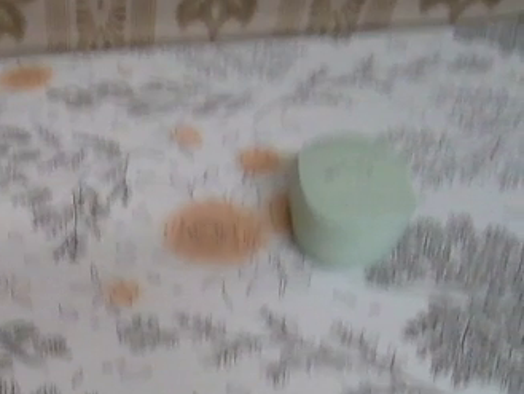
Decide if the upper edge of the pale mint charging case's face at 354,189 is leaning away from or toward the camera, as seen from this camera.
Away.
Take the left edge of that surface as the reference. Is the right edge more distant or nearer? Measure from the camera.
More distant.
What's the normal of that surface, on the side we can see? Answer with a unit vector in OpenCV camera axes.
[0.13, -0.73, -0.67]
